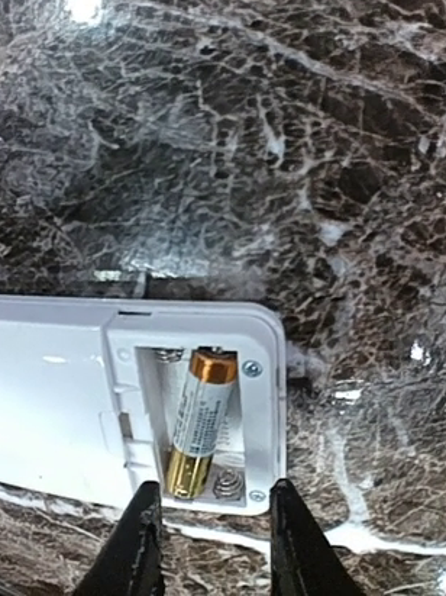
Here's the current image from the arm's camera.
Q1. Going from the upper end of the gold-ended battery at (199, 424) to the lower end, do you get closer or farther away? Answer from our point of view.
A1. farther away

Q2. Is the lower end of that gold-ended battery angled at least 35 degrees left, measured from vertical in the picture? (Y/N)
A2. N

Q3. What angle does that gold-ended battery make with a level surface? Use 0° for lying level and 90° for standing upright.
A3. 0 degrees

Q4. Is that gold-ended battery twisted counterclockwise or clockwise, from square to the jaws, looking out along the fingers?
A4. clockwise

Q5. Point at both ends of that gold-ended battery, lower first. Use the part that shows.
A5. (181, 499) and (217, 348)

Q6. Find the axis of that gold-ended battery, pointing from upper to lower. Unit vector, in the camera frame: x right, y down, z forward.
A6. [-0.20, 0.88, 0.44]

